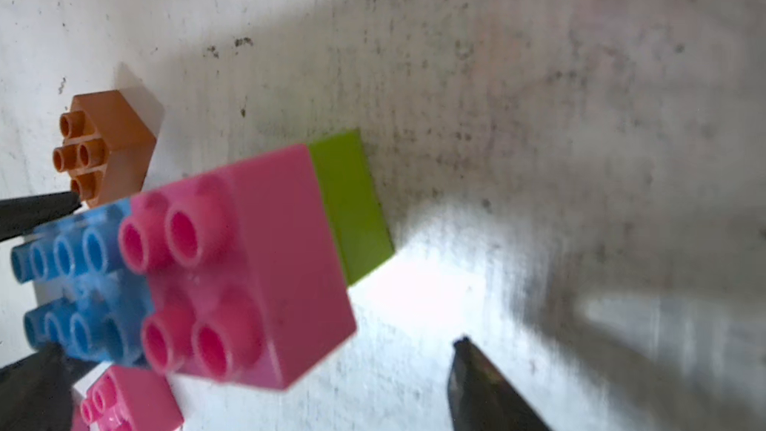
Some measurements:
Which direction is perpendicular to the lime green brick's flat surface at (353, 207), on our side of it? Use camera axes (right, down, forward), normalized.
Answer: [0.78, -0.10, -0.61]
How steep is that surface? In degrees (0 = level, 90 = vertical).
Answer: 84°
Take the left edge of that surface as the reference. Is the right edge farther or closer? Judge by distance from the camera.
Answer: farther
